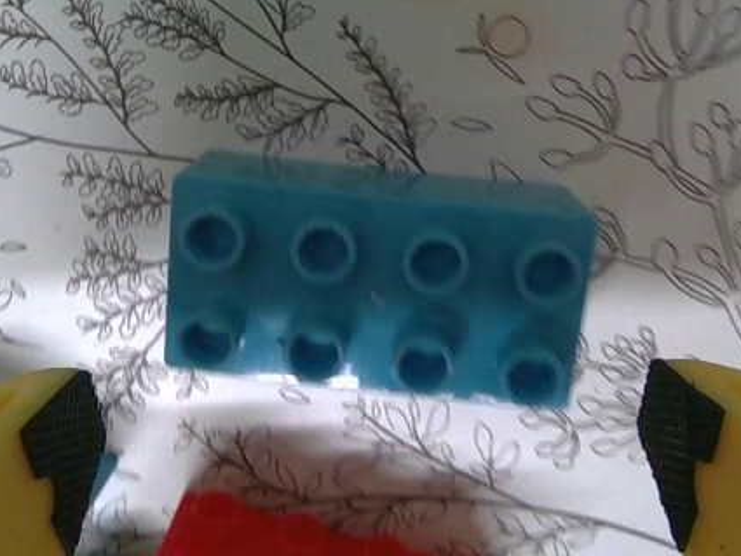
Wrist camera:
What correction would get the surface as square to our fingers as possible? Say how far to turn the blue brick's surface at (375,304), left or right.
turn it 3° right
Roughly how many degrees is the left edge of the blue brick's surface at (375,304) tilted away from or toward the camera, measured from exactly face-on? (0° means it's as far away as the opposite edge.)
2° away
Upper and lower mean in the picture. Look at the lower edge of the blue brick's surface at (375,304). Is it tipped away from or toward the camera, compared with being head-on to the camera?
away
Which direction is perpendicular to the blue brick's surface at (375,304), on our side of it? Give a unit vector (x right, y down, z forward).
x=-0.04, y=0.37, z=-0.93
